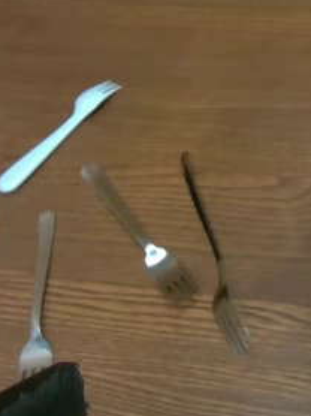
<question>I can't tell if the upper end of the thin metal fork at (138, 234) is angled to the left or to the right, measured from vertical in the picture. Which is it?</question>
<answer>To the left.</answer>
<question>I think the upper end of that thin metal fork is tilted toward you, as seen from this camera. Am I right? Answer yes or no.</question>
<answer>No.</answer>
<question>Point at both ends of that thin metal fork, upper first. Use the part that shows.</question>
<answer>(86, 165) and (188, 298)</answer>
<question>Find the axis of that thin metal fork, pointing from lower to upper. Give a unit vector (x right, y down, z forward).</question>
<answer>x=-0.48, y=-0.61, z=0.63</answer>
